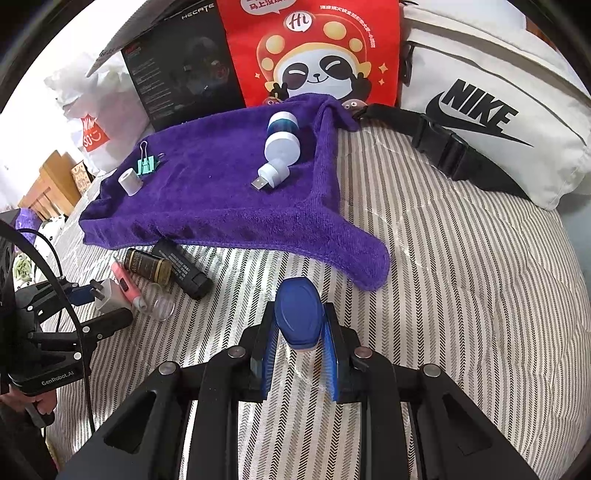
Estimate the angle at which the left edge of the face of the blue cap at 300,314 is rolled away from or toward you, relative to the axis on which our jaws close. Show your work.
Normal (right, down, forward): (-0.01, -0.59, -0.81)
Line between the fingertips: (1.00, 0.00, -0.02)
Result: 0 degrees
